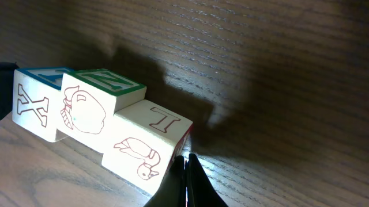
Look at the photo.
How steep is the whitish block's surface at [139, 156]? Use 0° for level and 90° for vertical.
4 degrees.
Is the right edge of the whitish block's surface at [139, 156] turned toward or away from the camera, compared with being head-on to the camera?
Toward.
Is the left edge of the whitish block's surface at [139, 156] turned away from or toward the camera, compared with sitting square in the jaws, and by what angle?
Away by 15 degrees.
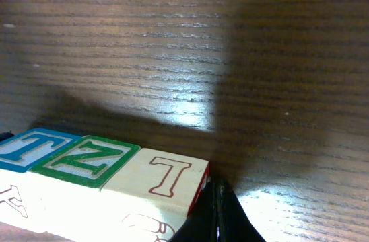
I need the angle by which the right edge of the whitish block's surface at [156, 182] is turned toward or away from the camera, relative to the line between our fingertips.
Away by 6 degrees.
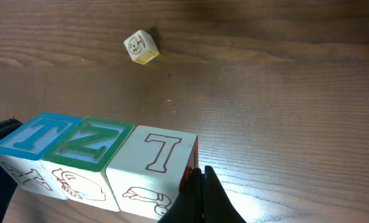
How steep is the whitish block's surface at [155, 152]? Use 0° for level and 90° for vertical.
57 degrees.
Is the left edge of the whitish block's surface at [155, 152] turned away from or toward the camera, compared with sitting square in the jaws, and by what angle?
Toward by 1 degree.
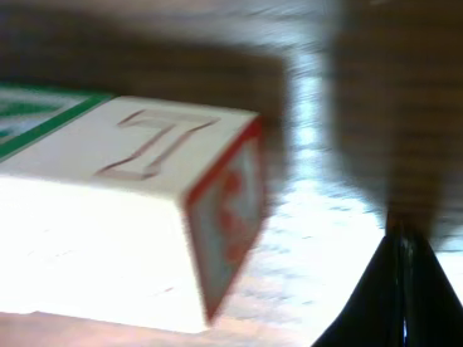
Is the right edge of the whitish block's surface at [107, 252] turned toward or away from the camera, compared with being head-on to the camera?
Toward.
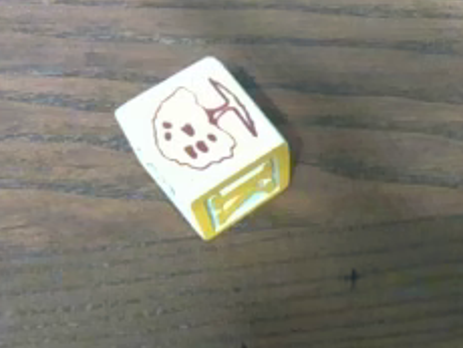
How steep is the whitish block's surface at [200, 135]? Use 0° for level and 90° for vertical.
1 degree.
